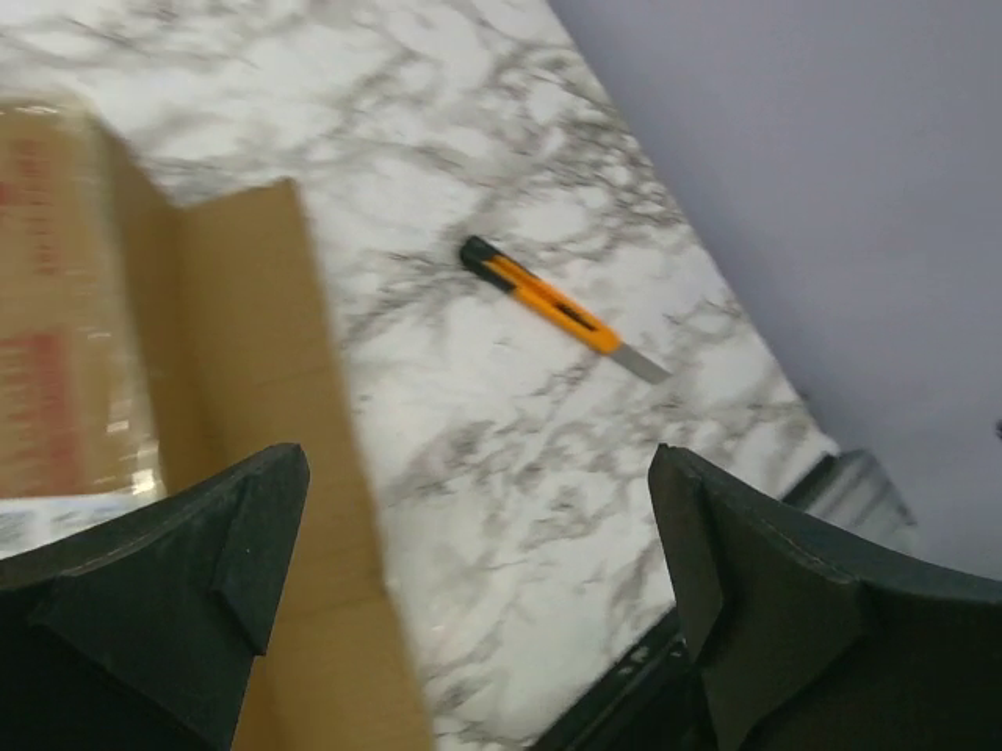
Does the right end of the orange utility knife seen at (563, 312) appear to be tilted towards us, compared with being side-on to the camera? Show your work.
Ends: right (664, 380); left (462, 245)
Axis, left to right (right, down, forward): x=0.82, y=0.49, z=0.29
Result: nope
